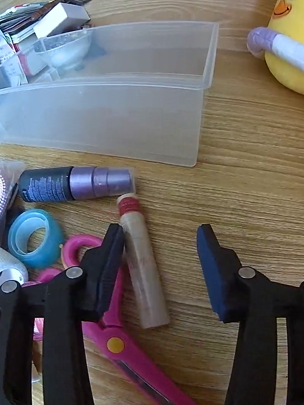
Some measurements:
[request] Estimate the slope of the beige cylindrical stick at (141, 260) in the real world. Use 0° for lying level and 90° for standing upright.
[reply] 4°.
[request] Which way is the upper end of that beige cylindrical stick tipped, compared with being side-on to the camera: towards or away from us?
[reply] Away.
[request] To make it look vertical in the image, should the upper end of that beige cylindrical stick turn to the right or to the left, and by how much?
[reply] Turn it 13° right.
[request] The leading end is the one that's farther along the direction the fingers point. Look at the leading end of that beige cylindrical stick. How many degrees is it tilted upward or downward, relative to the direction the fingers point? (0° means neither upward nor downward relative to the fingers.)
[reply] 39° up.
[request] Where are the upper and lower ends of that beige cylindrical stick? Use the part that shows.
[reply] (127, 193) and (157, 327)
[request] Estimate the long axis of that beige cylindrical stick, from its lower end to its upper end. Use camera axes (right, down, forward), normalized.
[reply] (-0.22, -0.85, 0.48)
